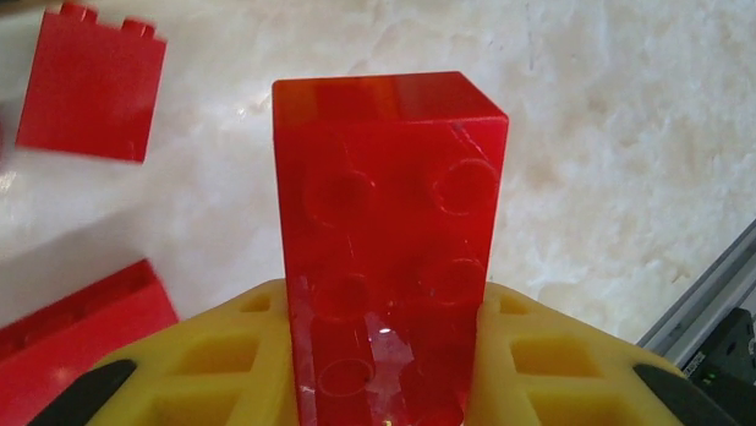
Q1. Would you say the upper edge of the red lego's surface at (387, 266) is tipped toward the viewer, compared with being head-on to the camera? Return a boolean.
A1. true

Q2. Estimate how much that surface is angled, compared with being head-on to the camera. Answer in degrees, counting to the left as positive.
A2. -11

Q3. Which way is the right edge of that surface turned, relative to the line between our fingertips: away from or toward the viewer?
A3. away from the viewer

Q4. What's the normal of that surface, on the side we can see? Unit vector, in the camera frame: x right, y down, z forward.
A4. x=0.14, y=0.51, z=-0.85

